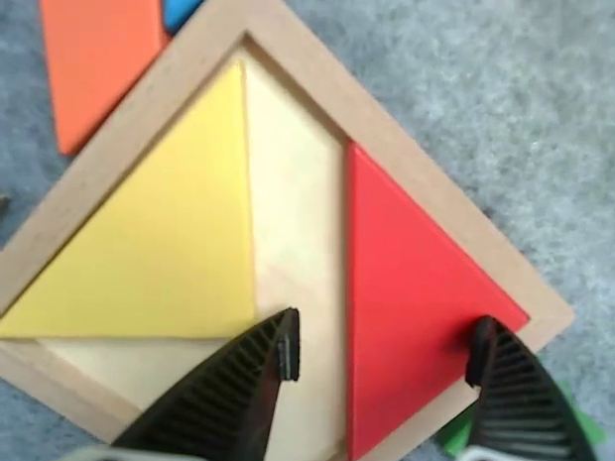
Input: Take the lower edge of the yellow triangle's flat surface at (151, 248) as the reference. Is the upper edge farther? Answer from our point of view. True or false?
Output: false
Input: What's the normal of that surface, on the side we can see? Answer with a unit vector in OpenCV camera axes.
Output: [-0.04, 0.34, -0.94]
